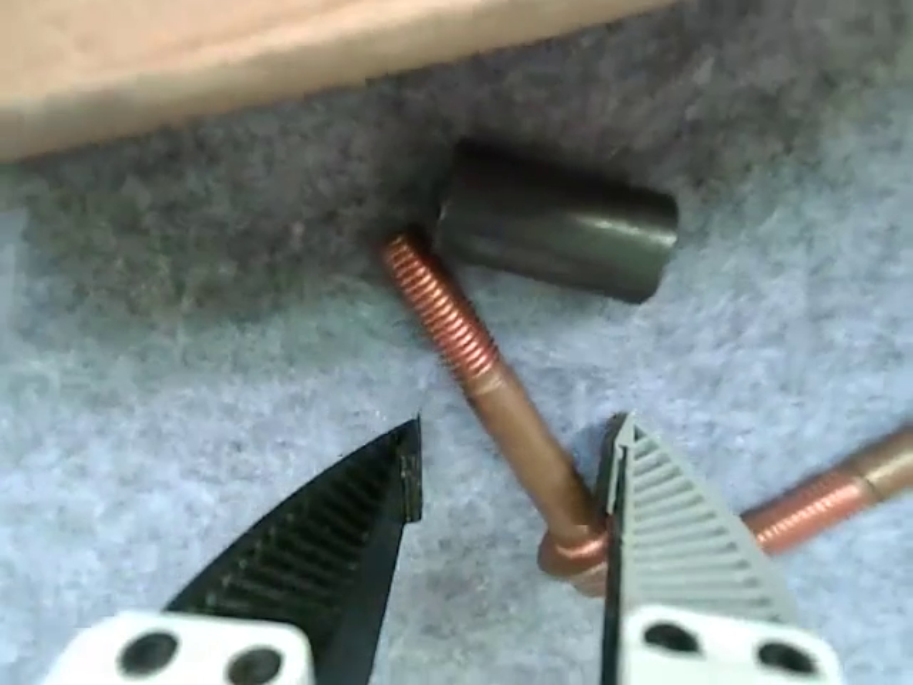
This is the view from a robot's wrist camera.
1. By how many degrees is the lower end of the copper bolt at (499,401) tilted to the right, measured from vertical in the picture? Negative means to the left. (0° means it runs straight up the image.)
31
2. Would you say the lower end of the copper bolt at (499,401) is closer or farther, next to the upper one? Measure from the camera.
Farther.
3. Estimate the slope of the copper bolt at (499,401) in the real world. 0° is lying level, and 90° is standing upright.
4 degrees.
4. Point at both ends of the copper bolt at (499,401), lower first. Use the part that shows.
(608,583) and (398,235)
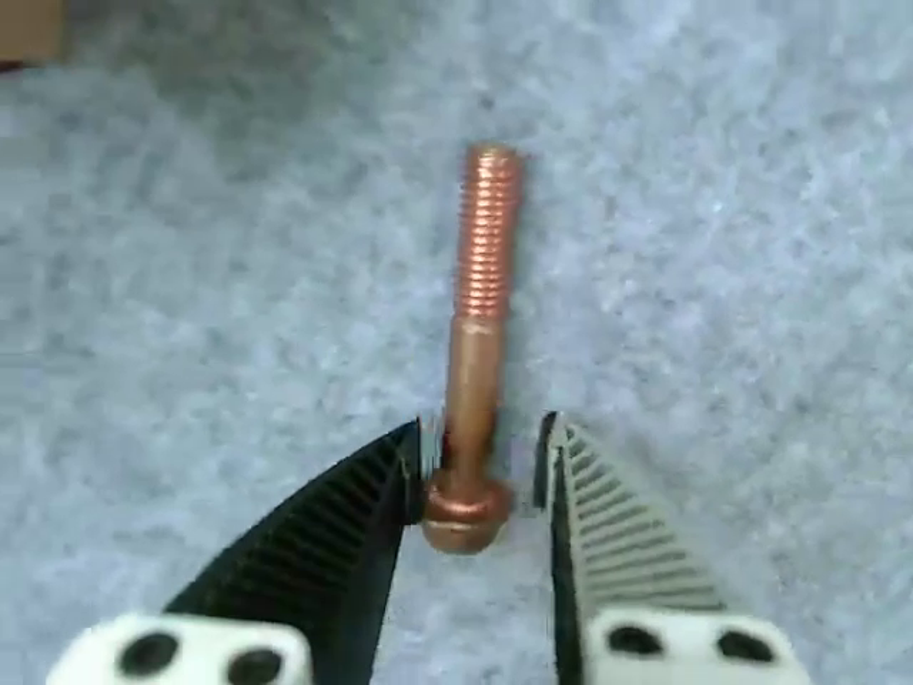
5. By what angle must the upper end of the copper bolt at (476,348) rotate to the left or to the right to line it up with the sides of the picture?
Turn it 5 degrees to the left.
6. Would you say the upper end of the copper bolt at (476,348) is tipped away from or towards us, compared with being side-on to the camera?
Towards us.
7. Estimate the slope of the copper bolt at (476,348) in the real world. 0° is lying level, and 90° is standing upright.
3 degrees.
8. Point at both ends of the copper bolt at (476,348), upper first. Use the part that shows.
(495,144) and (458,553)
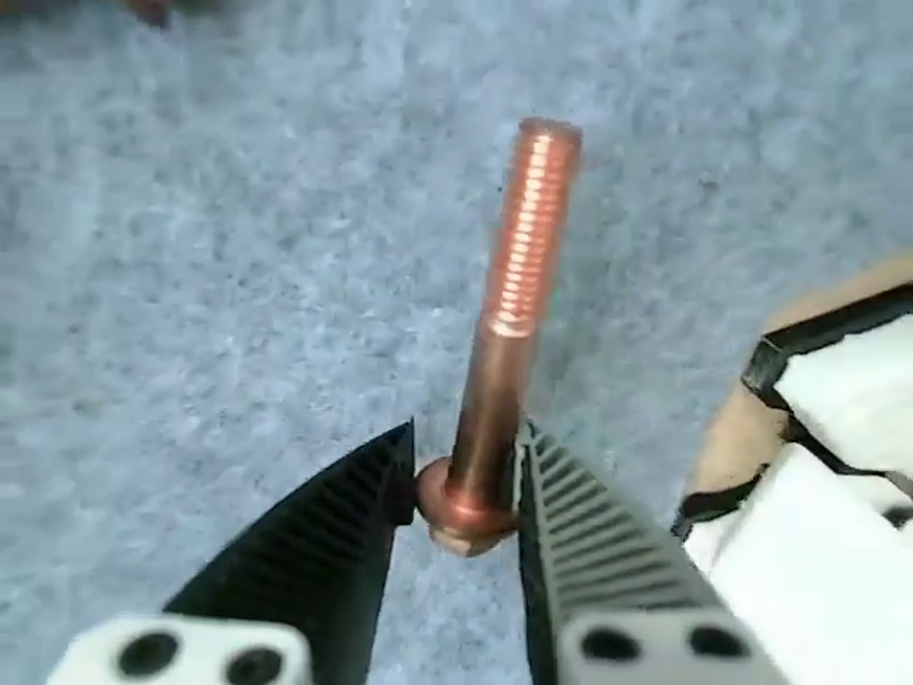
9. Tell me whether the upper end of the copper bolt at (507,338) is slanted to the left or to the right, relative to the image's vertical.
To the right.
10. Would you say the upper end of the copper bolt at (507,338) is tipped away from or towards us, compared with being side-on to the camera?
Towards us.
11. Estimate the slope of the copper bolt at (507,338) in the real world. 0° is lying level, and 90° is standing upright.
7 degrees.
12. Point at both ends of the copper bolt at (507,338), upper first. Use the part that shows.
(557,121) and (458,553)
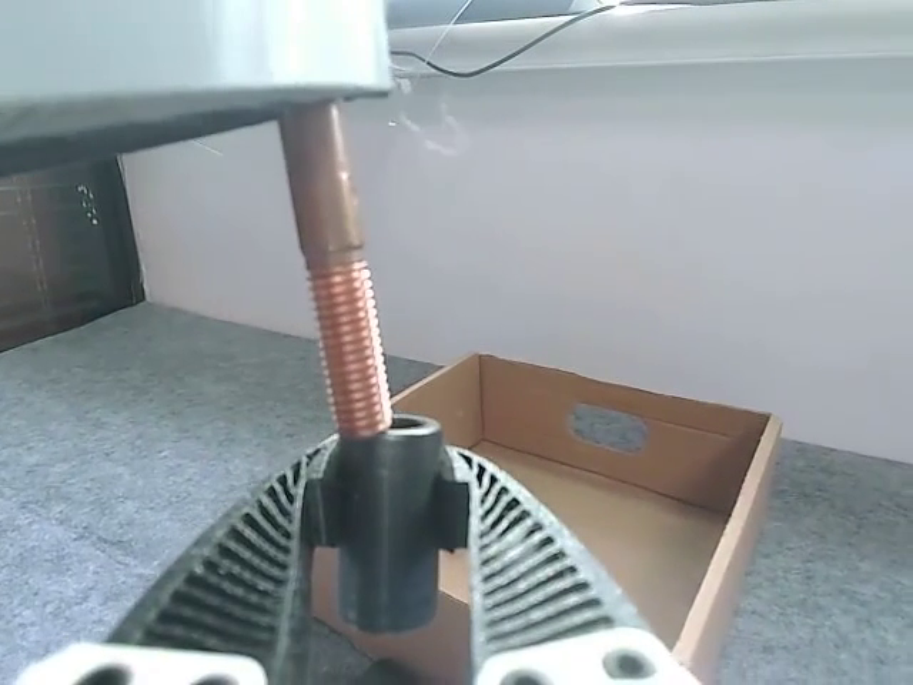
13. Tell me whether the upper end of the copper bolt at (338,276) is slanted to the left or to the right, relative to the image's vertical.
To the left.
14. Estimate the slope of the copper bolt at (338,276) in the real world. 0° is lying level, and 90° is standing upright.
79 degrees.
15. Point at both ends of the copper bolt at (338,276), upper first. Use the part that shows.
(303,106) and (371,436)
